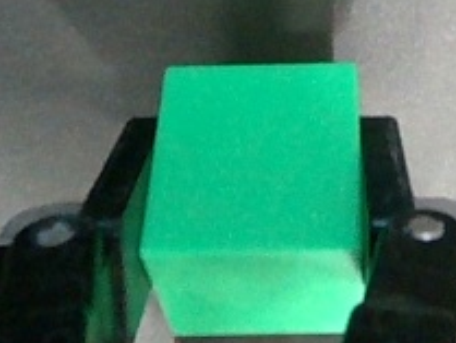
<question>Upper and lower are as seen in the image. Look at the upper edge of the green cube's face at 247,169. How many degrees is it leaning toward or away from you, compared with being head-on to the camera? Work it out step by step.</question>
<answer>Normal (right, down, forward): x=-0.08, y=-0.48, z=-0.88
Result: 29 degrees away</answer>
